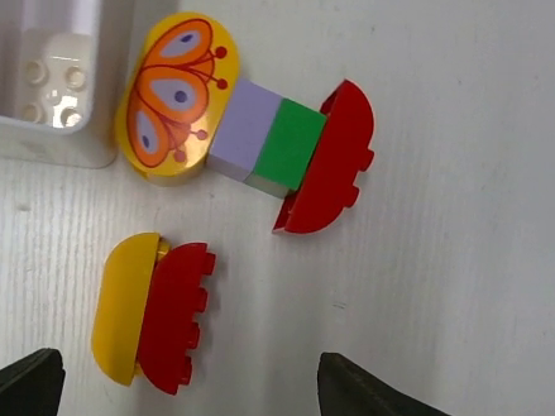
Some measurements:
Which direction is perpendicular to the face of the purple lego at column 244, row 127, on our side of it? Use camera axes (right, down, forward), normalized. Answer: x=0.17, y=-0.10, z=-0.98
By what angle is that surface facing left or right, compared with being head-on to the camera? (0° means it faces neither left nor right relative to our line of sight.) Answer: Right by 6°
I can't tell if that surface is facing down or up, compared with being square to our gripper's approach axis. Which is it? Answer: Up
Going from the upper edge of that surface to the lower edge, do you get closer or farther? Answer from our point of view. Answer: Closer
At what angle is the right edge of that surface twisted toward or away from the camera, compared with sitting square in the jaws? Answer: Away from the camera by 2°
